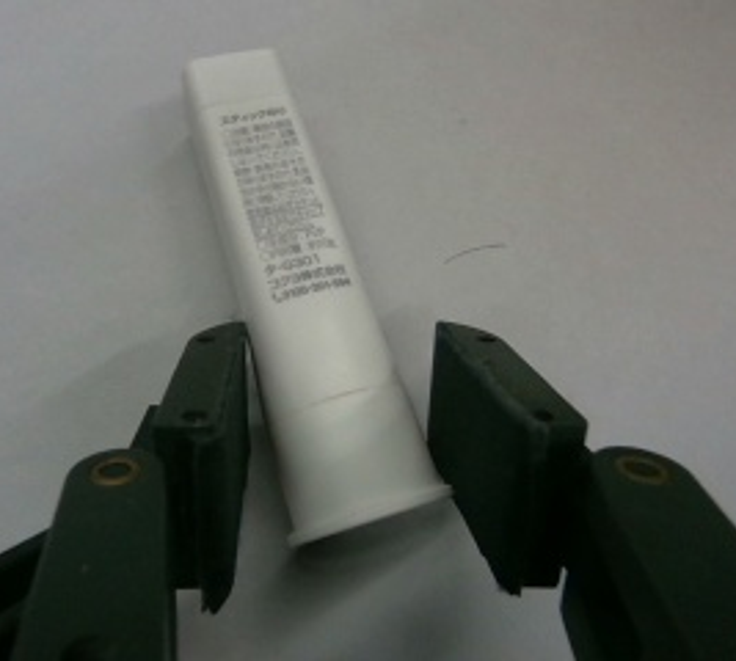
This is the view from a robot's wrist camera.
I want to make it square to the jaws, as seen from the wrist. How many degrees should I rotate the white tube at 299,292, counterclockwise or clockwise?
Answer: turn it clockwise by 19°
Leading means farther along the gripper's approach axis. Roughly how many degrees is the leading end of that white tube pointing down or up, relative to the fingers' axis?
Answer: up by 57°
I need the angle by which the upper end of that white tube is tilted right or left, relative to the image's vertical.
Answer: left by 18°
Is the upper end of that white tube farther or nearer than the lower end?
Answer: farther
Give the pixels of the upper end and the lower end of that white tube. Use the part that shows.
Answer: 222,51 and 372,523
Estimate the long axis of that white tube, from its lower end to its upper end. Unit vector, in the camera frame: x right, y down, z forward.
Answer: (-0.31, -0.92, 0.21)
